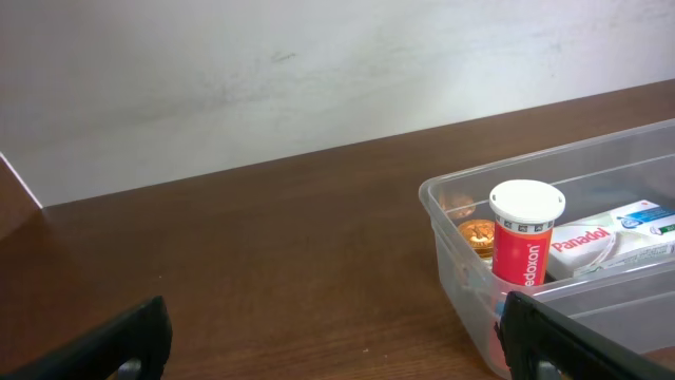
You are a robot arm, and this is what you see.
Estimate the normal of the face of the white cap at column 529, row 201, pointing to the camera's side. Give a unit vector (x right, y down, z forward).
x=-0.17, y=-0.81, z=-0.57
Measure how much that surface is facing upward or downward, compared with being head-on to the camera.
53° up
